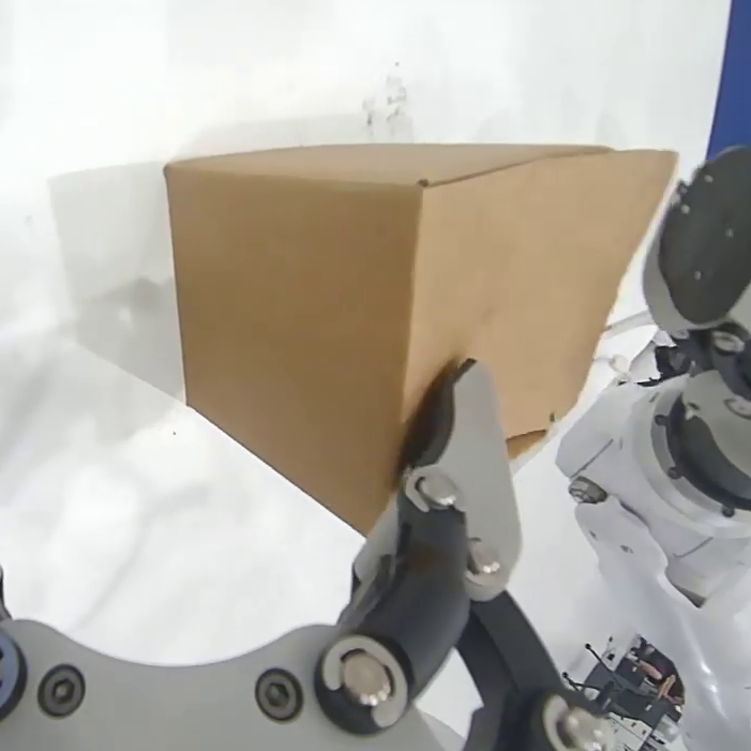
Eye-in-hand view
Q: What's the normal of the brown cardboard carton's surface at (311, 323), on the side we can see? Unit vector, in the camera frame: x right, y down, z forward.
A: x=-0.62, y=0.35, z=-0.70
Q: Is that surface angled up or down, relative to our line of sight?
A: down
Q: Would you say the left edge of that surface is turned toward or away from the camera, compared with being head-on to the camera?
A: away from the camera
